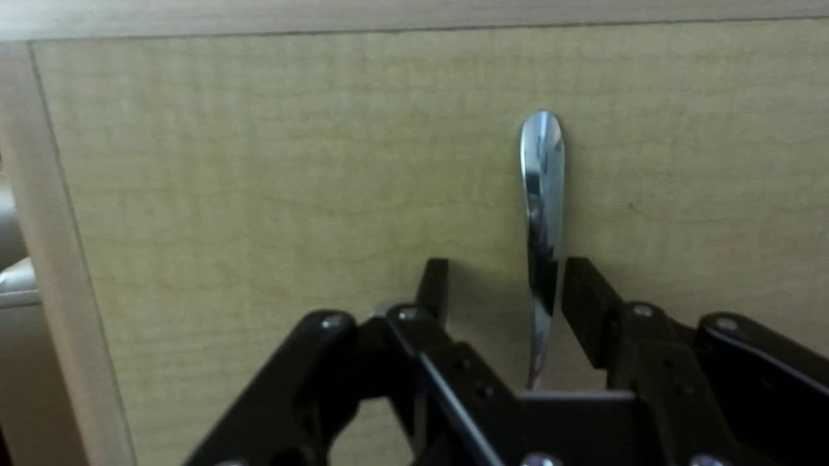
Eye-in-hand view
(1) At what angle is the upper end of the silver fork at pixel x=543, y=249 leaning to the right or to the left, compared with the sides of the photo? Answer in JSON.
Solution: {"direction": "right", "degrees": 1}
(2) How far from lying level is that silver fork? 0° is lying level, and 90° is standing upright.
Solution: 0 deg
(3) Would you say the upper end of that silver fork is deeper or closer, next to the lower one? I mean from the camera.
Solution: closer
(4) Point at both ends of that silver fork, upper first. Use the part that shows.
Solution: x=546, y=110 and x=541, y=390
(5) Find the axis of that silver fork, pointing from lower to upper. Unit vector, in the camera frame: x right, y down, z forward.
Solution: (-0.07, -0.95, -0.31)
